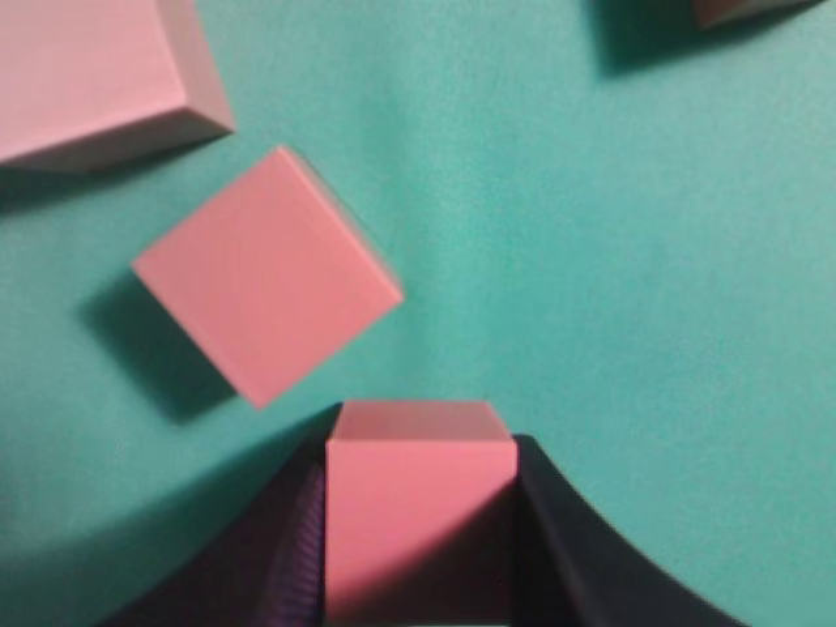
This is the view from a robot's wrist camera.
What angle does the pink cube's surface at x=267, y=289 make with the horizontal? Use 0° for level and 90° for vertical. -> 2 degrees
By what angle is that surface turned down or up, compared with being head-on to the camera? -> down by 6 degrees
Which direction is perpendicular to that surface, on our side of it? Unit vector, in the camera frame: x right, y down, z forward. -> (0.03, 0.15, -0.99)
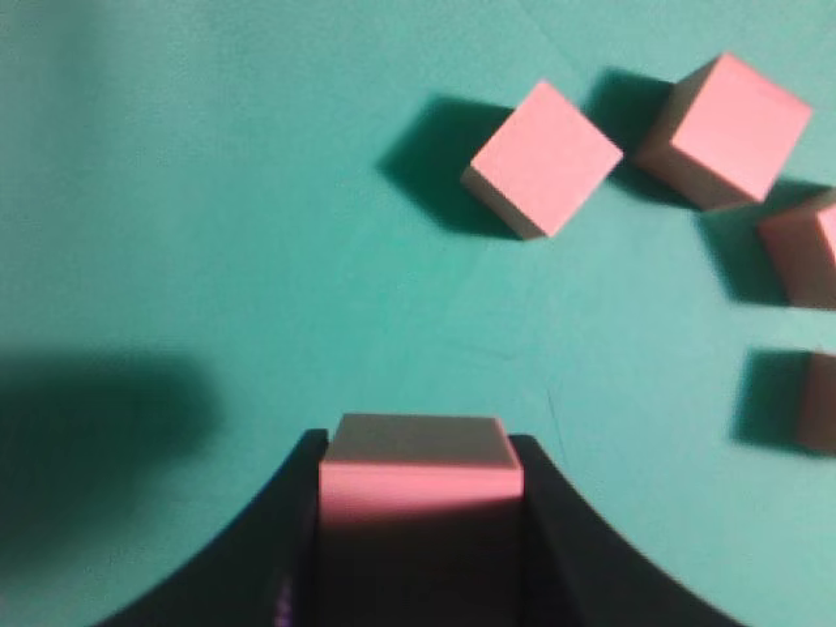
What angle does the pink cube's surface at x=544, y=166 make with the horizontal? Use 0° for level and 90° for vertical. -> 2 degrees
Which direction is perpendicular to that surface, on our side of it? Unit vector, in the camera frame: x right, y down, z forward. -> (0.04, 0.01, -1.00)
